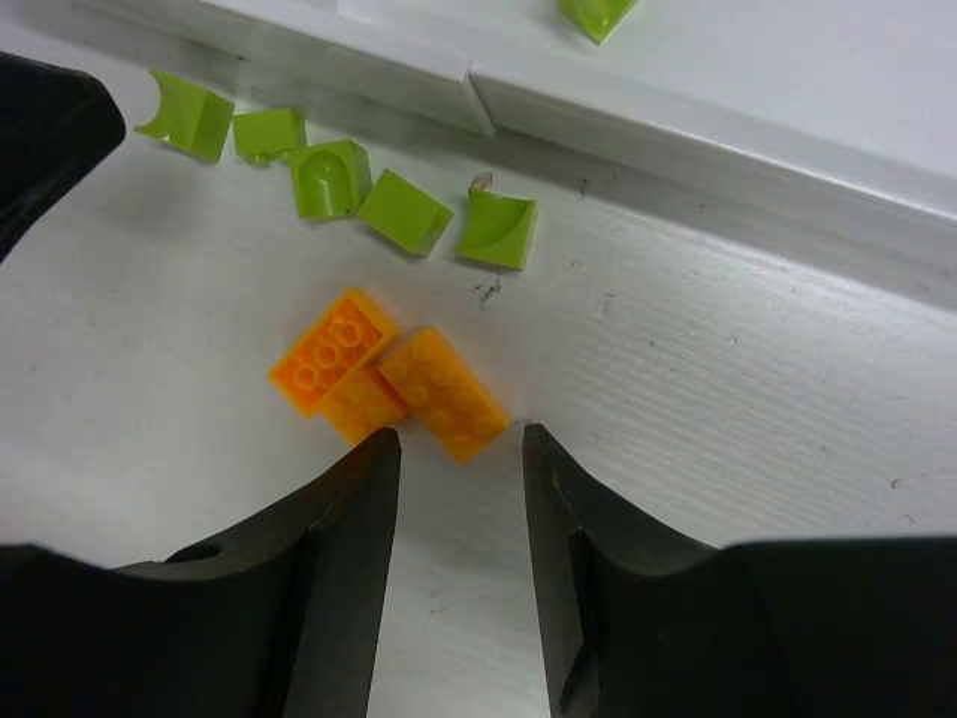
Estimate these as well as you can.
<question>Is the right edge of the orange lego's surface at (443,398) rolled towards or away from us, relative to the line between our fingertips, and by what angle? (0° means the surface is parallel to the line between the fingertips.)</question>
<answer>Towards by 5°.</answer>
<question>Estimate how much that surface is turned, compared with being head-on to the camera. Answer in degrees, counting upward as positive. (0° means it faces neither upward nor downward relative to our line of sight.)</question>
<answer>-8</answer>
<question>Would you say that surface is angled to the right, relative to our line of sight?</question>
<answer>No.</answer>
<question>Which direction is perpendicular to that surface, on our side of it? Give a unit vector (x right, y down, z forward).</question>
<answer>x=-0.10, y=0.07, z=-0.99</answer>
